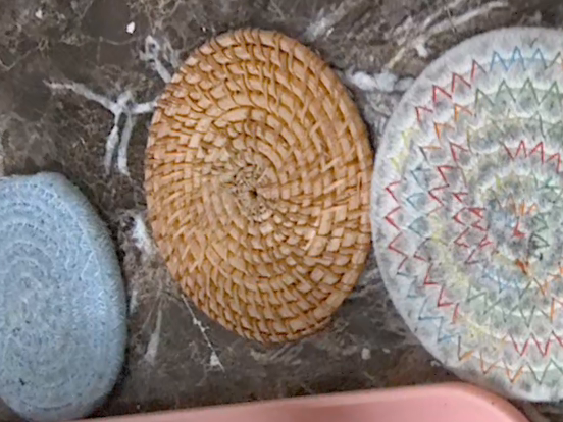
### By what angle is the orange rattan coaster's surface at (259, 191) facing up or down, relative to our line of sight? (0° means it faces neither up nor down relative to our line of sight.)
down by 5 deg

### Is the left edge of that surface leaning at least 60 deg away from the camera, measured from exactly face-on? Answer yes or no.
no

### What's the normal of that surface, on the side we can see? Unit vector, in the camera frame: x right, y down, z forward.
x=-0.67, y=0.09, z=-0.74

